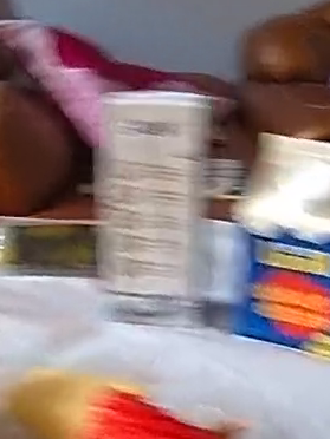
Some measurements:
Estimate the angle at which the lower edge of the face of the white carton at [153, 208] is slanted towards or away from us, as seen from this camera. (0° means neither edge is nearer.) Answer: 16 degrees away from us
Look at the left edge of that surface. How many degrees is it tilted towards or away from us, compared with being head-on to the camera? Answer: 10 degrees away from us
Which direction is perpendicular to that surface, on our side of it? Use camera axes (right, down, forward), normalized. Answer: [-0.15, 0.28, -0.95]
